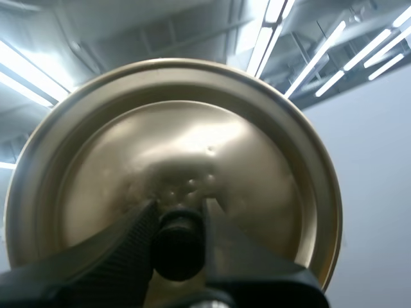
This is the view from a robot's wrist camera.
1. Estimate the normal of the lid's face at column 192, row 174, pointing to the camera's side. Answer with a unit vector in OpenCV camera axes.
(0.03, 0.03, -1.00)
